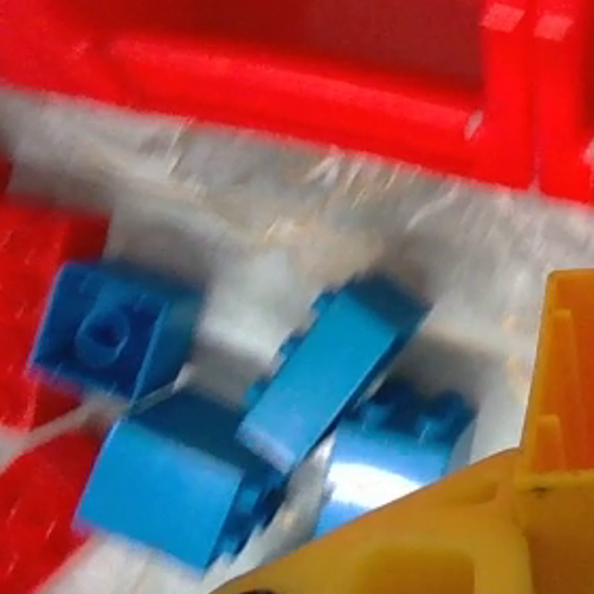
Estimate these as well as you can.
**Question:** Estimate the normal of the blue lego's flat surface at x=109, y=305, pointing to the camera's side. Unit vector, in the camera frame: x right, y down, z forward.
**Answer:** (-0.47, 0.17, -0.87)

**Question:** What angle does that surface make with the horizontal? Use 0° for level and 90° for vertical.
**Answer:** 4°

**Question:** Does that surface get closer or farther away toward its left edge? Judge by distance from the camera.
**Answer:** Farther away

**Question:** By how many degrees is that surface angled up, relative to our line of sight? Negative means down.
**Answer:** -12

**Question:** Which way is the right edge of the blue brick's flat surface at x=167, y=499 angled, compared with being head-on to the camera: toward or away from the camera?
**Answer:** Toward

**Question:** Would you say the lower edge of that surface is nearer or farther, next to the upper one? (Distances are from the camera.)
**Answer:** Farther

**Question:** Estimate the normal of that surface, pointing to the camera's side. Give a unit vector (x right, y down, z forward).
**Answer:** (-0.43, 0.20, -0.88)

